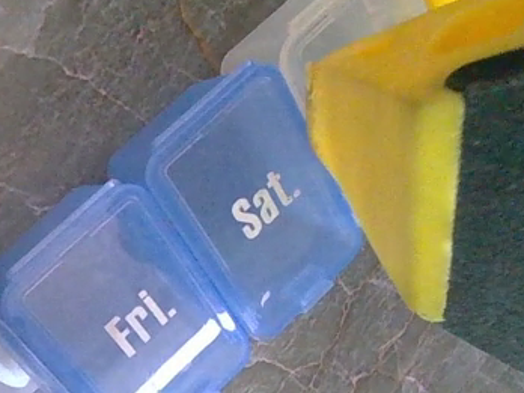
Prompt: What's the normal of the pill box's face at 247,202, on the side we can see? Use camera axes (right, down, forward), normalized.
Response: (0.58, 0.05, -0.81)

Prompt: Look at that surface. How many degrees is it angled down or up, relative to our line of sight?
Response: down by 4°

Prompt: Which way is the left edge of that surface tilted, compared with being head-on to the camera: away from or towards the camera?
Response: towards

